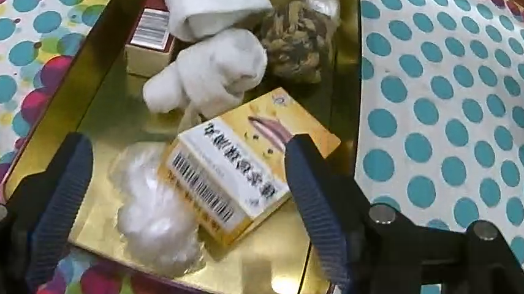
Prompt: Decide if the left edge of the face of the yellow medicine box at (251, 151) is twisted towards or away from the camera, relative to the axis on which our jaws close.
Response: towards

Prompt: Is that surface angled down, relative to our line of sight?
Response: no

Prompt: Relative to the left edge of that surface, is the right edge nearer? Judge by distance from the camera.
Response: no

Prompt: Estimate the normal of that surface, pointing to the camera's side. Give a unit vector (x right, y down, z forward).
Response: x=0.45, y=-0.61, z=-0.66

